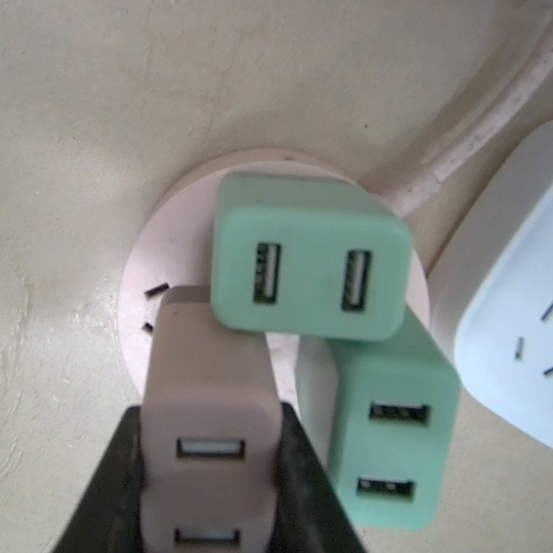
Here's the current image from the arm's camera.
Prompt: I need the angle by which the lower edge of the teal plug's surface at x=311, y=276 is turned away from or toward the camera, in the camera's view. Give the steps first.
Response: Normal (right, down, forward): (0.10, 0.38, -0.92)
Result: 22° away from the camera

